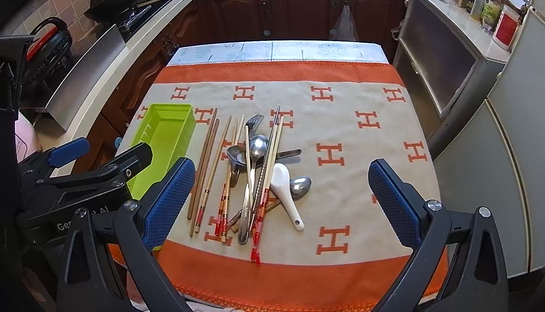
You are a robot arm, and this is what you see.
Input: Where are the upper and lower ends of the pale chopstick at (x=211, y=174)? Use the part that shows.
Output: (x=230, y=116) and (x=195, y=232)
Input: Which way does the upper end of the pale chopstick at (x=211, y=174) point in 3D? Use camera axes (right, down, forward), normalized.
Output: (0.16, -0.88, 0.44)
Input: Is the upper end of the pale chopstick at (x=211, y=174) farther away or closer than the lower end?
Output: Farther away.
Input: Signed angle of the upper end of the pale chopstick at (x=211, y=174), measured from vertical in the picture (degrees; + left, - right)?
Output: -17
